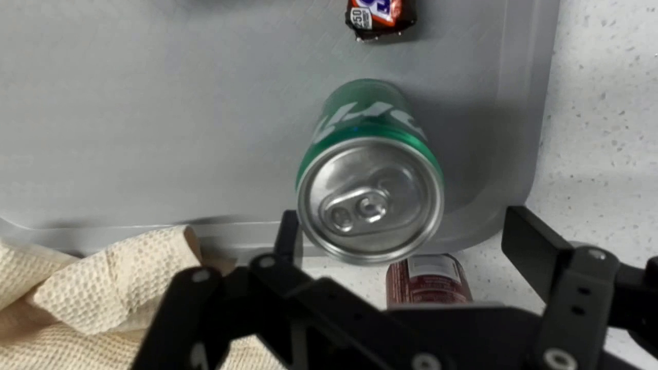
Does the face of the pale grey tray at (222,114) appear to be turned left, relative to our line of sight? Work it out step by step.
Normal (right, down, forward): (-0.11, 0.46, -0.88)
Result: yes

